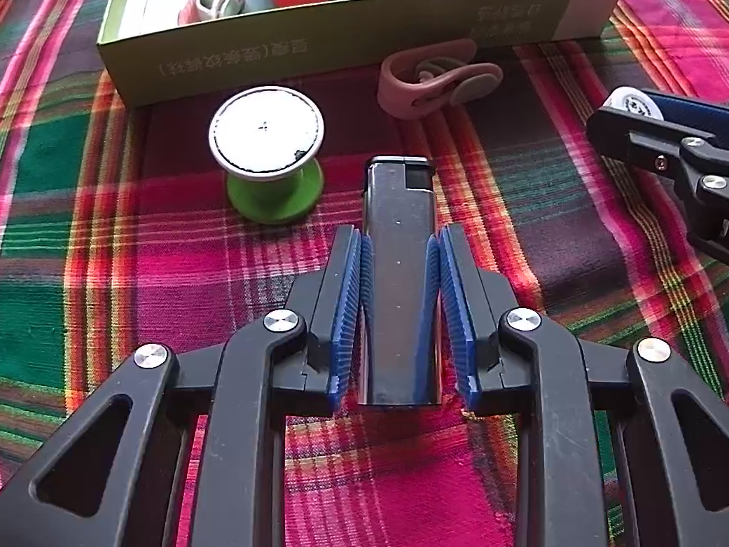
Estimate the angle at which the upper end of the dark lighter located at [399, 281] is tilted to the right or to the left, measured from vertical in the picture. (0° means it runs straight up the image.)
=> 2 deg left
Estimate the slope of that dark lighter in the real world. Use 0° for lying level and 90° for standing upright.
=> 1 deg
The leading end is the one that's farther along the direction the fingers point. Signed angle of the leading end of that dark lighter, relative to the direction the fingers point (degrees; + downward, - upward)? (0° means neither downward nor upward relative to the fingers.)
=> -36
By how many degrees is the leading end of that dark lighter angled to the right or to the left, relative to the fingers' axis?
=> 2 deg left
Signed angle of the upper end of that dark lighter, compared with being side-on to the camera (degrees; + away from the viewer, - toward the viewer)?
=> 20
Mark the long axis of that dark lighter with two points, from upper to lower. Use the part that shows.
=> [394, 155] and [403, 406]
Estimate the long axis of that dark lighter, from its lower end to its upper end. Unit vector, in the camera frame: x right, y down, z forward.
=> x=0.01, y=-0.94, z=0.33
